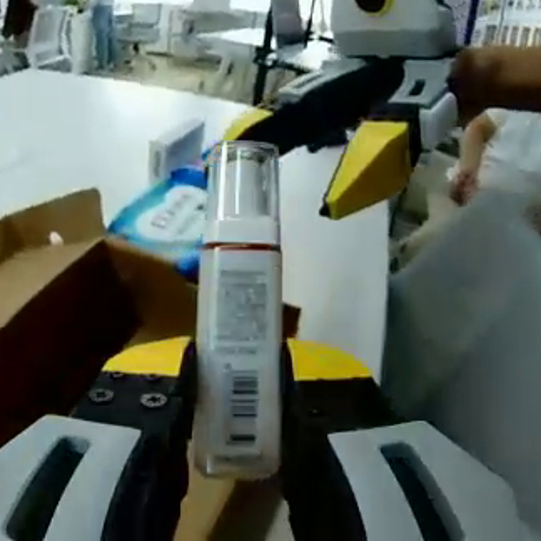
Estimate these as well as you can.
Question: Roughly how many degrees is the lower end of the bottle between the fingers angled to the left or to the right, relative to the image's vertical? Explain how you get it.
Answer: Ends: lower [233, 479]; upper [243, 141]
Result: 2° left

